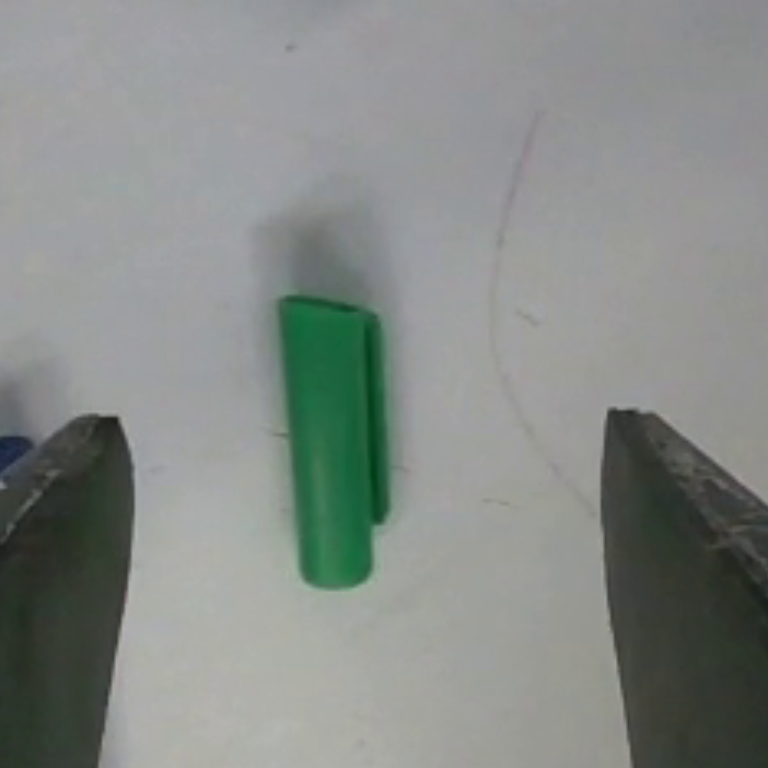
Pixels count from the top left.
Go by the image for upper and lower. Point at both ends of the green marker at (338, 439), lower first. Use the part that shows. (338, 586) and (339, 295)
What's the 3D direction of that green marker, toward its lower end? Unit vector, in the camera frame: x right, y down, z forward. [-0.01, 0.97, 0.23]
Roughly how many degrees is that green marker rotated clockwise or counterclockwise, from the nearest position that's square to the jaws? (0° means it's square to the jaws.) 1° clockwise
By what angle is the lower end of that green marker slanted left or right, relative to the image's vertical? 0°
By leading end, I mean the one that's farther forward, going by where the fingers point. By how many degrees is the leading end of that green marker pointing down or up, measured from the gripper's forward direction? 49° up
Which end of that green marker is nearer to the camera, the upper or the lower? Upper
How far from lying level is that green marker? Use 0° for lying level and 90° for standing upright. 4°
